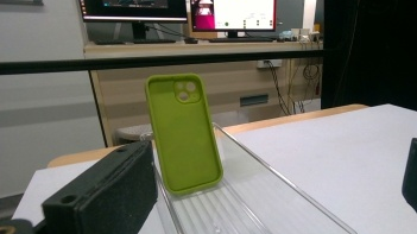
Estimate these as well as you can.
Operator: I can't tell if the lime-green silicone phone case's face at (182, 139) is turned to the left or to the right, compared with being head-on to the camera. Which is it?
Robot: Right.
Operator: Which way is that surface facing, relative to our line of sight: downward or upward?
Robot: Up.
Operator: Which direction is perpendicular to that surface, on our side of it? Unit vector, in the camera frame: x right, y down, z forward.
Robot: (0.24, -0.25, -0.94)
